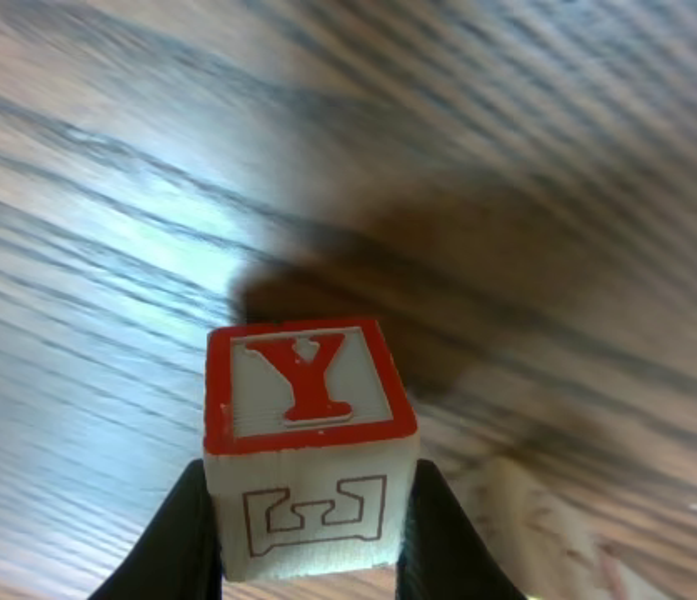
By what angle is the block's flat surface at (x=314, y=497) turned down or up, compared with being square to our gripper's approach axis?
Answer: 0°
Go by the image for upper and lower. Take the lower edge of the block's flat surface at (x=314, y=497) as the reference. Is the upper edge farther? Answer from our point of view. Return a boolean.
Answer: False
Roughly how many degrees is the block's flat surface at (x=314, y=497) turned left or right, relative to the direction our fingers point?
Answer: 5° right
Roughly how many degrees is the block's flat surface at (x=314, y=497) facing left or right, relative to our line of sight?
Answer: 8° right
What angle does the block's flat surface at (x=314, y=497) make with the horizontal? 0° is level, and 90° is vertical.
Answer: 13°
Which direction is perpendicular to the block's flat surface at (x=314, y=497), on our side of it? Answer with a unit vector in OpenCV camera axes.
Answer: x=0.16, y=0.44, z=-0.88
